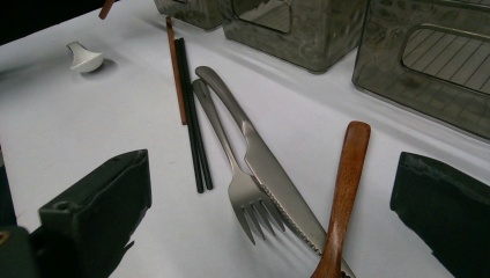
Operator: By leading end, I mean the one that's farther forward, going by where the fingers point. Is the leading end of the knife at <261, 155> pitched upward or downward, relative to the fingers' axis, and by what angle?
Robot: up by 27°
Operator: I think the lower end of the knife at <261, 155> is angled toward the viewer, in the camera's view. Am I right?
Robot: yep
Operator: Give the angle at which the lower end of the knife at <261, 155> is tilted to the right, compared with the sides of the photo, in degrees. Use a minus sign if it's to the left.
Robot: 30
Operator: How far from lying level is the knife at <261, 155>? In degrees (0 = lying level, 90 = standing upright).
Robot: 0°
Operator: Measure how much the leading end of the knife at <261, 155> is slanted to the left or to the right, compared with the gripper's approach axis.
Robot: left by 24°
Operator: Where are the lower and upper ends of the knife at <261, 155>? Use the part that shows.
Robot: <319, 255> and <206, 62>
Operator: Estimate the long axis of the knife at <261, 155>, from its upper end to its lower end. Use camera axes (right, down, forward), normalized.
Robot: (0.37, 0.65, -0.66)
